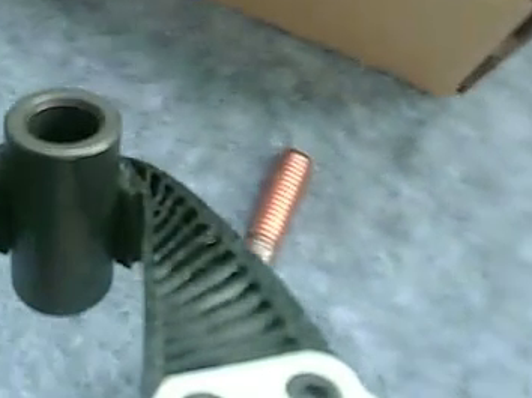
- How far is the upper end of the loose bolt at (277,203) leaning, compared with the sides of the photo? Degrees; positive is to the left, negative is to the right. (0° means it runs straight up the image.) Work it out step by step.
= Ends: upper (298,150); lower (256,258)
Result: -21
